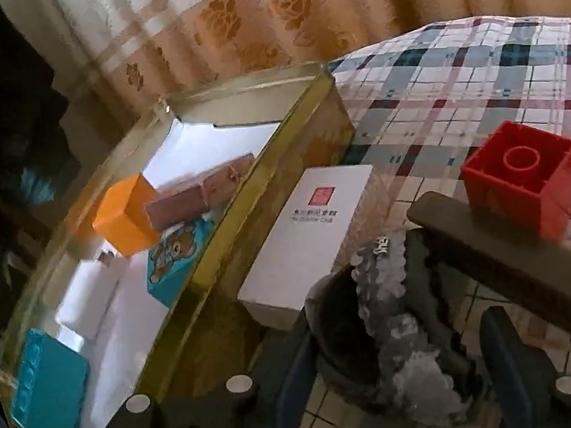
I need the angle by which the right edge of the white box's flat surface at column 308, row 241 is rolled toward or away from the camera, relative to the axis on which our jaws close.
toward by 17 degrees
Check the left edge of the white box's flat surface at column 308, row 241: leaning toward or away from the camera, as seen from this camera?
away
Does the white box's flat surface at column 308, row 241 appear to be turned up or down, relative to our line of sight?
up
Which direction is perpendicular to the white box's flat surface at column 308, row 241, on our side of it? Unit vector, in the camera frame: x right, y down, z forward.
[-0.50, -0.62, -0.60]
